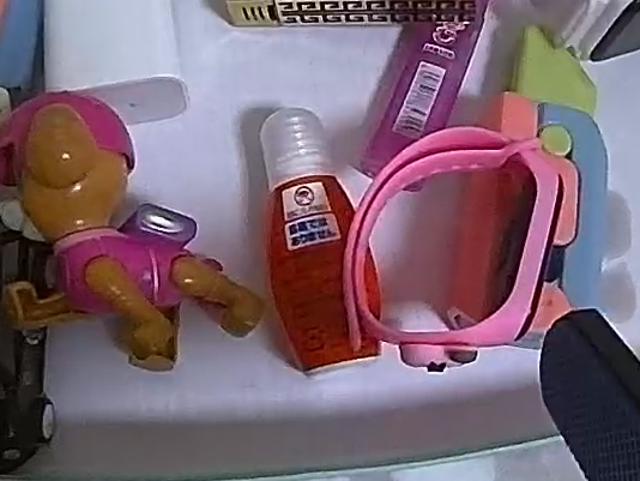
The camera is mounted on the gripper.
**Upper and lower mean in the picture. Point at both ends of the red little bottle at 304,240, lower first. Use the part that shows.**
313,372 and 293,106

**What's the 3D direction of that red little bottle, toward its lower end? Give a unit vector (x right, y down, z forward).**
x=0.08, y=0.95, z=-0.31

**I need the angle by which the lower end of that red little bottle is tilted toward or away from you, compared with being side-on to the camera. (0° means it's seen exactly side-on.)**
toward by 19°

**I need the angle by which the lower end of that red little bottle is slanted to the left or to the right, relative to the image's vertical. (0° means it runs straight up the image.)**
right by 4°

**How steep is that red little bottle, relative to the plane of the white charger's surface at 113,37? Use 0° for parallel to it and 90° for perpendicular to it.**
1°

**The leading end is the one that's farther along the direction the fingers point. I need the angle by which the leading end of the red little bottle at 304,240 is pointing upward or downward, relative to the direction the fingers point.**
up by 45°

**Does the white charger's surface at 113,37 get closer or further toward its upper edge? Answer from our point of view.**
further

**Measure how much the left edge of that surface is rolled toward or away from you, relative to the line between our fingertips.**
away by 2°

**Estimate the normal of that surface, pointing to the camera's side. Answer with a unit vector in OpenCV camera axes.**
x=0.08, y=-0.31, z=-0.95

